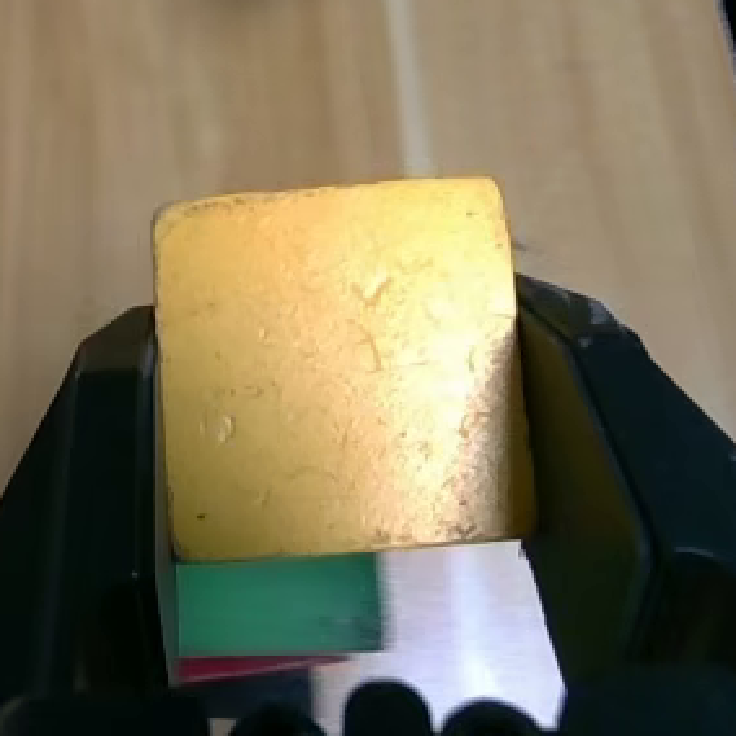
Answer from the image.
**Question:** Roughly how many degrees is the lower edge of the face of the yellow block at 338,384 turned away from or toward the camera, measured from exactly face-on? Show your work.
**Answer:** Normal (right, down, forward): (0.07, -0.16, -0.99)
Result: Toward by 8 degrees

